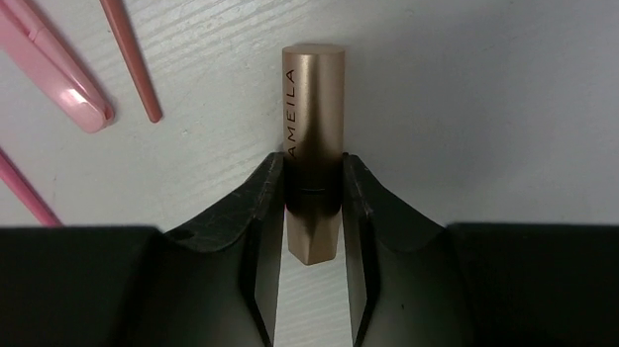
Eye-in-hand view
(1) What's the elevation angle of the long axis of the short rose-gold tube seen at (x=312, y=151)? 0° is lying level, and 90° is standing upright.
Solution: 1°.
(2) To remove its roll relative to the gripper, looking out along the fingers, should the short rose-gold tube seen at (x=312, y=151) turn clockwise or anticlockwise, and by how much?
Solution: 0°.
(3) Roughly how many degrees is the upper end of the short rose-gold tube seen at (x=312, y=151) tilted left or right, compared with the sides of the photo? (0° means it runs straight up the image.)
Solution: 1° left.
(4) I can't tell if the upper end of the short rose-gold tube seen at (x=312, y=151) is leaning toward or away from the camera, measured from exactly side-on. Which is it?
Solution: Toward the camera.
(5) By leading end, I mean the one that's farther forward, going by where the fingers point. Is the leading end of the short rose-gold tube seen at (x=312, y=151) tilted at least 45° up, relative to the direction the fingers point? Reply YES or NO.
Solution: YES
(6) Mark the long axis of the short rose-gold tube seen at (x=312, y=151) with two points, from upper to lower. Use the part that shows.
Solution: (x=311, y=44) and (x=313, y=264)
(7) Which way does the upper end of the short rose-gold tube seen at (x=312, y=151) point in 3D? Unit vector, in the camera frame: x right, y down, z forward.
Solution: [-0.01, -0.90, -0.44]
